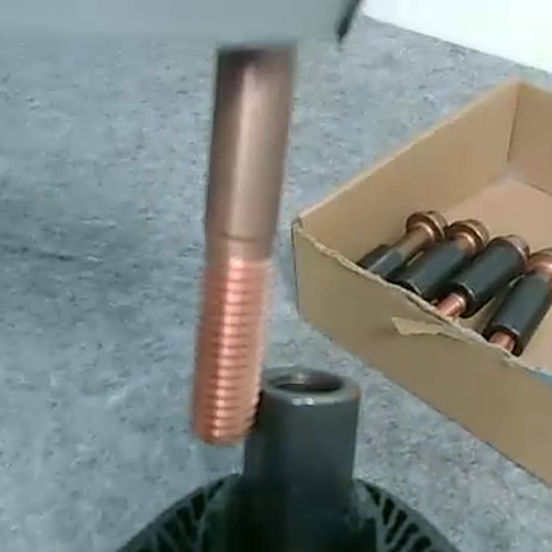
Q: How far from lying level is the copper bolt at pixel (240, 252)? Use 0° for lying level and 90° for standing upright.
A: 62 deg
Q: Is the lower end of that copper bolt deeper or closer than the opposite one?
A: deeper
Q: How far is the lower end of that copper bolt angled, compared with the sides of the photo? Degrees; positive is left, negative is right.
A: 6
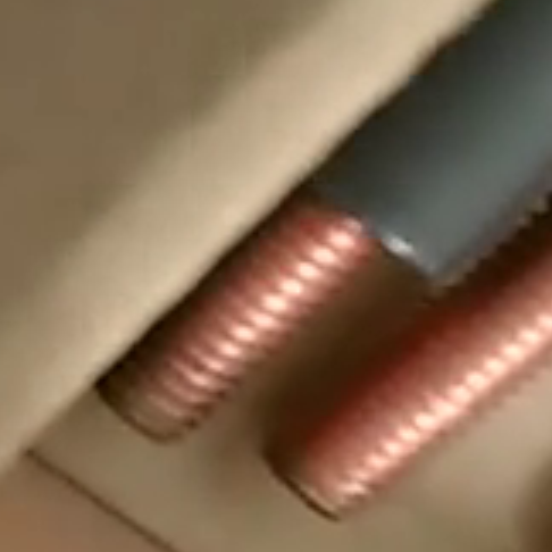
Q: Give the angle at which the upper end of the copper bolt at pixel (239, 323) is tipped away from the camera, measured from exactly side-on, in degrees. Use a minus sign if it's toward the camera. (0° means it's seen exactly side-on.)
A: -16
